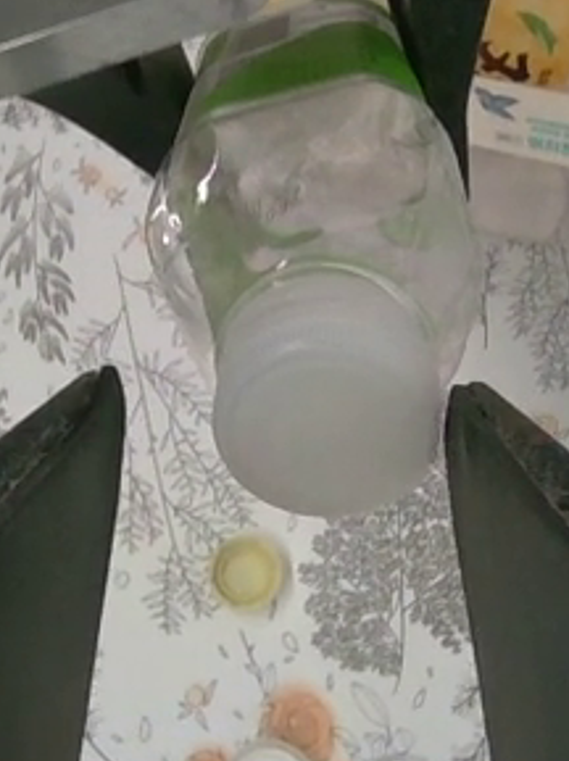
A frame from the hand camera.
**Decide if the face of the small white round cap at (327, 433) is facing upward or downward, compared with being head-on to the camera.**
Down.

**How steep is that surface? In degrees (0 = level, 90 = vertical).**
47°.

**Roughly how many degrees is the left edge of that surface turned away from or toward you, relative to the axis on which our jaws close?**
0°.

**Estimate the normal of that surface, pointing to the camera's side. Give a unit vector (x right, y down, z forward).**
(-0.02, 0.53, -0.85)

